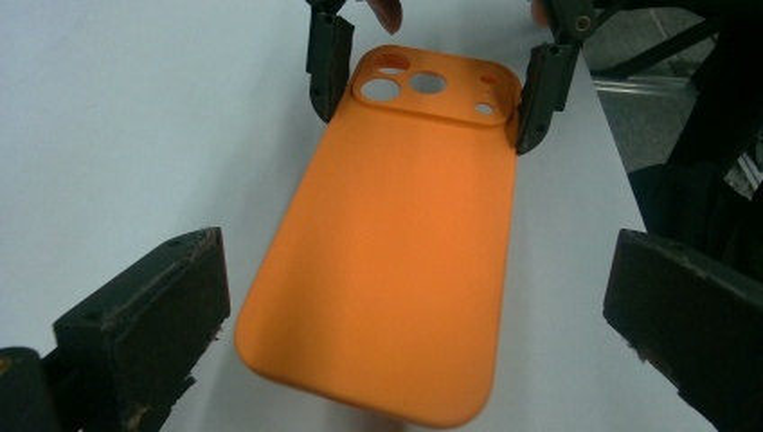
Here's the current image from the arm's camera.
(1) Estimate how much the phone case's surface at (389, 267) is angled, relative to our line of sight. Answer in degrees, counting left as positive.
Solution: -3
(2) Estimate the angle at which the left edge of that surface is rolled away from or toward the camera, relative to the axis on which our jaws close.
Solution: Toward by 2 degrees
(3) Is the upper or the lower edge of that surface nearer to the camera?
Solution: Lower
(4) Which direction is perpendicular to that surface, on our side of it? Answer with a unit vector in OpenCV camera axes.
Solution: x=0.03, y=-0.55, z=-0.84
